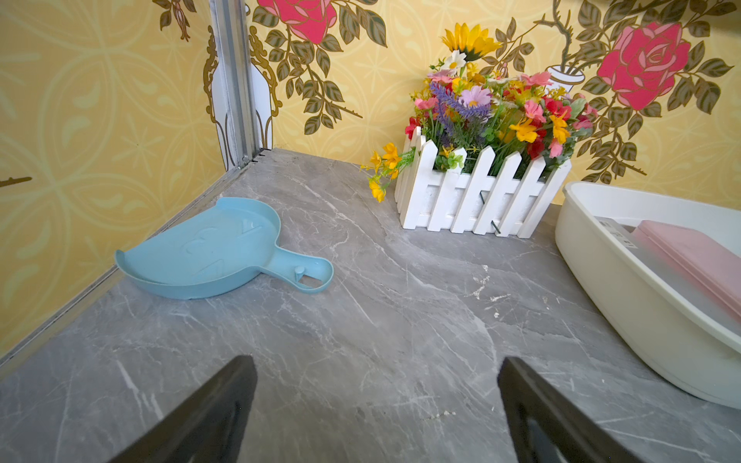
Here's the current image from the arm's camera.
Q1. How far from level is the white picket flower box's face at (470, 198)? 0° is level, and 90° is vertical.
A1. 89°

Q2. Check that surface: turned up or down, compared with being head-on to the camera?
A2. down

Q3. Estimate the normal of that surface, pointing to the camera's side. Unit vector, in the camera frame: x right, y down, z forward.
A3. x=0.06, y=0.63, z=-0.77

